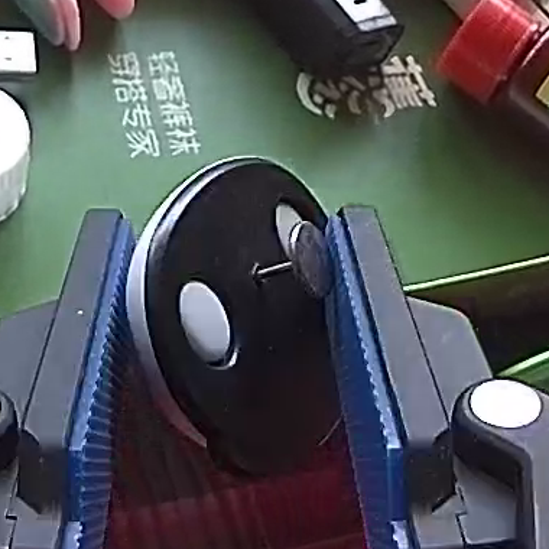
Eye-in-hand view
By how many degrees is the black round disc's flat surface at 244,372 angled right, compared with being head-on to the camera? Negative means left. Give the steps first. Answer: Normal (right, down, forward): (0.48, 0.02, -0.88)
Result: 27
